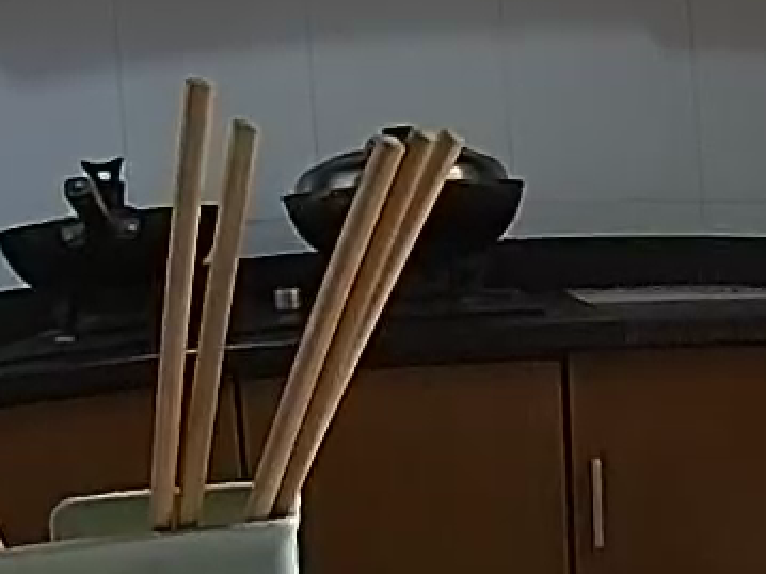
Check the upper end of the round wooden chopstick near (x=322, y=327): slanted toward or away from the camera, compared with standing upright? Toward the camera.
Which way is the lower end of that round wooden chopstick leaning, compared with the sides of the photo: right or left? Left.
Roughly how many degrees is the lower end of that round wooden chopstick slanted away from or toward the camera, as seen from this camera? 22 degrees away from the camera.
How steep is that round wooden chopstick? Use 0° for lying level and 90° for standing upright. 60 degrees.
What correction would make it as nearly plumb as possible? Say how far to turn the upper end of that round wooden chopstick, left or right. Turn it 23 degrees left.
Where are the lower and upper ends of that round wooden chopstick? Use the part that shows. (x=254, y=520) and (x=394, y=137)
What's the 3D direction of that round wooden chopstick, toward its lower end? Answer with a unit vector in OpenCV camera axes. x=-0.33, y=0.88, z=0.33
